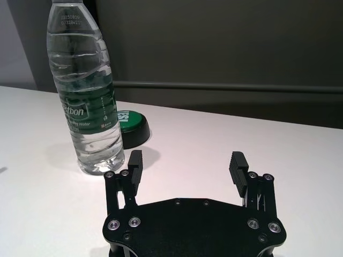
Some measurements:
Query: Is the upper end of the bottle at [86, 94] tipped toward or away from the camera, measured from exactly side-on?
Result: Toward
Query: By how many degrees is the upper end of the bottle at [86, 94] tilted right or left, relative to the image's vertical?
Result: 12° left
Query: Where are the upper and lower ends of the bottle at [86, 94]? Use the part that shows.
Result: [66, 0] and [104, 173]
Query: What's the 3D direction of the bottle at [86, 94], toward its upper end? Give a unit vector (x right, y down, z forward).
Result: (-0.02, -0.88, -0.47)
